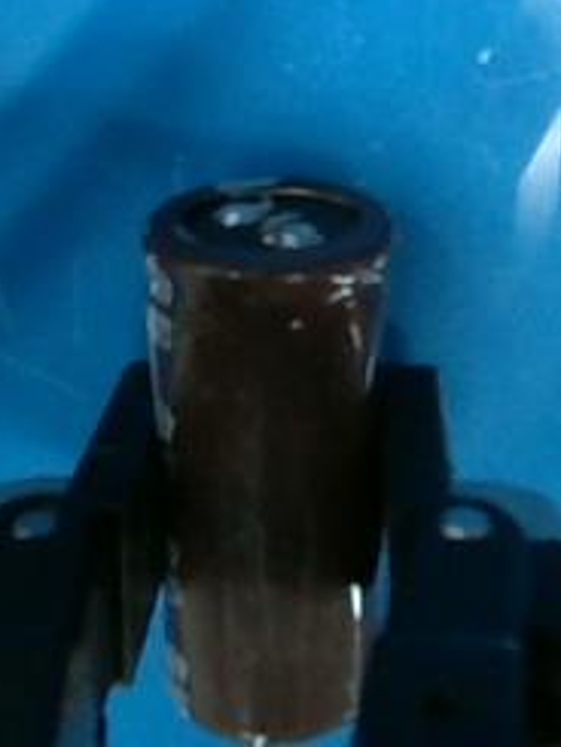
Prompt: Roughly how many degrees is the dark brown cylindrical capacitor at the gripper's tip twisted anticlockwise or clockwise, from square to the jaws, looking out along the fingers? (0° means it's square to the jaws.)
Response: 0 degrees.

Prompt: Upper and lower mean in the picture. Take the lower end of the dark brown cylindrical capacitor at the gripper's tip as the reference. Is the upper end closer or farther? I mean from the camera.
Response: Closer.

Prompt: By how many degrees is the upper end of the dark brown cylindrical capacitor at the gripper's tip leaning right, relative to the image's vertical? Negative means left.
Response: -2

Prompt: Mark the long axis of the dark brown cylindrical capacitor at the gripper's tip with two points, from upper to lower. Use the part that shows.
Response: (258, 182) and (280, 740)

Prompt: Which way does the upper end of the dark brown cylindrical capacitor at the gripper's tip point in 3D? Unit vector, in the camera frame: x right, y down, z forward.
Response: [-0.04, -0.88, -0.48]

